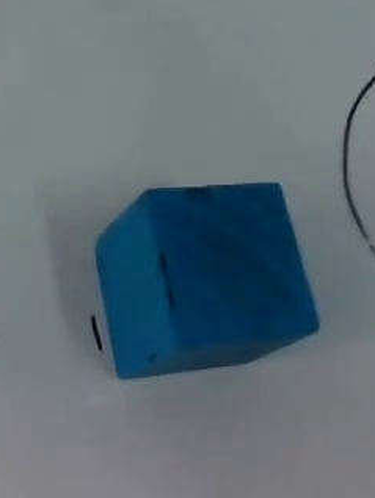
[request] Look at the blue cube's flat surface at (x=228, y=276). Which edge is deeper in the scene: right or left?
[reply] the right edge
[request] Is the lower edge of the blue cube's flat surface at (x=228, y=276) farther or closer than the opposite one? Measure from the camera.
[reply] closer
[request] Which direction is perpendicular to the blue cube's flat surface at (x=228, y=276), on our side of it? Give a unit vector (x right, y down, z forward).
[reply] [0.36, -0.37, -0.85]
